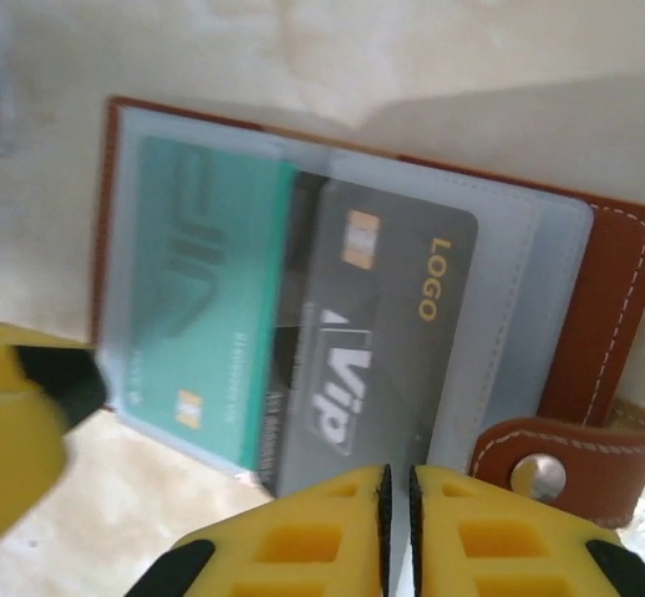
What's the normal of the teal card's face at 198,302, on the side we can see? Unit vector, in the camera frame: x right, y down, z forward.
[-0.57, 0.14, -0.81]
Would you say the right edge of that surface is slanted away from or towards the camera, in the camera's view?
Towards the camera.
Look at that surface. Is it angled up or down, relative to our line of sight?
Down.
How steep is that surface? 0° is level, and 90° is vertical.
3°.
